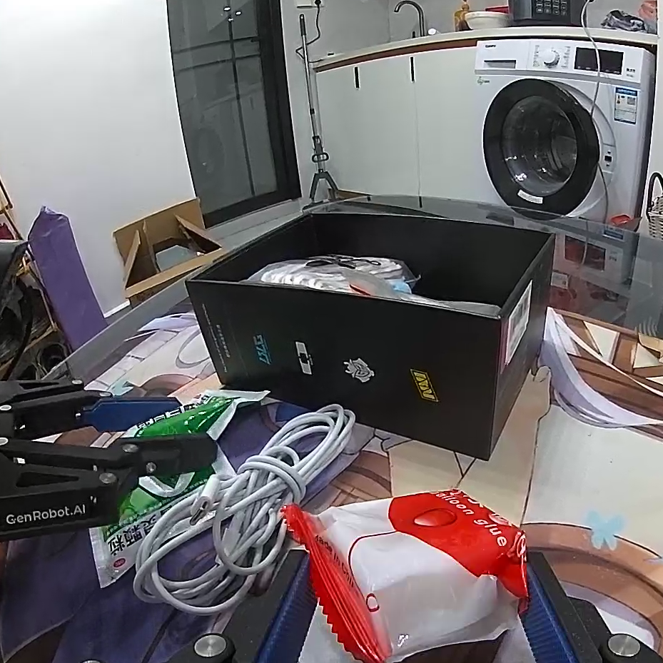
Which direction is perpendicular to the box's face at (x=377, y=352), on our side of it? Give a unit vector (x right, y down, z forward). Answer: [-0.55, 0.48, -0.69]
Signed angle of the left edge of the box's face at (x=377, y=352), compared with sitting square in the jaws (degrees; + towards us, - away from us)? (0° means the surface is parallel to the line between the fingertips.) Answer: -25
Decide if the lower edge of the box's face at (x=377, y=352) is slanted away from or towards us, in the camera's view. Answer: Away from us
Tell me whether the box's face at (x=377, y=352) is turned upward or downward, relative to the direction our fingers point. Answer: Downward
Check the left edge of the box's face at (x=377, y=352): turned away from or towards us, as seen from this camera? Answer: Away from us
